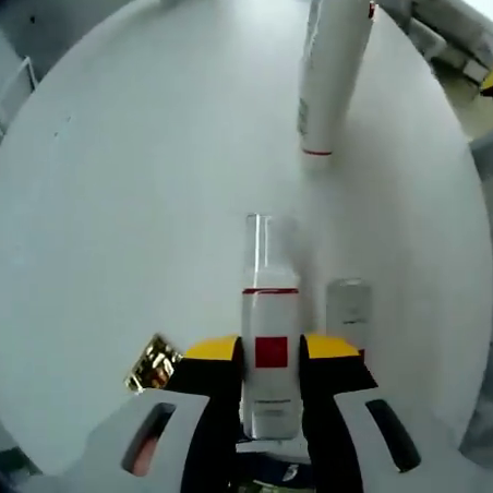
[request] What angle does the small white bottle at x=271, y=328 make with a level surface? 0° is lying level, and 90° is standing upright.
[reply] 12 deg.
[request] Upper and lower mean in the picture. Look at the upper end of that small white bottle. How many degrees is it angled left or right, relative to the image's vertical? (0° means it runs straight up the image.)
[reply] Left by 3 deg.
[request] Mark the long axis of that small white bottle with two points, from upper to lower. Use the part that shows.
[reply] x=265, y=214 and x=276, y=439
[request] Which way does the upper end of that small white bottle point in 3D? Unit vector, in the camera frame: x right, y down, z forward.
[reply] x=-0.01, y=-0.91, z=0.42
